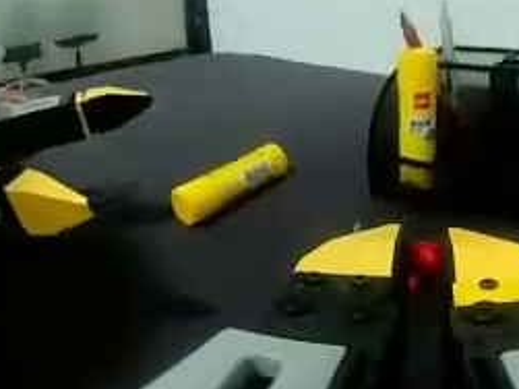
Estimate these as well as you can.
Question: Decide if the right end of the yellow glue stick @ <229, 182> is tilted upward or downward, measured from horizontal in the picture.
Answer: up

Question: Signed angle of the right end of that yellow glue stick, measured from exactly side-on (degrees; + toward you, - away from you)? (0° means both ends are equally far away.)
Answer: -33

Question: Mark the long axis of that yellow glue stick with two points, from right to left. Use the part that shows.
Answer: <285, 153> and <174, 211>

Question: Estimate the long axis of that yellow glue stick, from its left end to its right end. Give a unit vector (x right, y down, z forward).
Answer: [0.71, -0.43, 0.57]

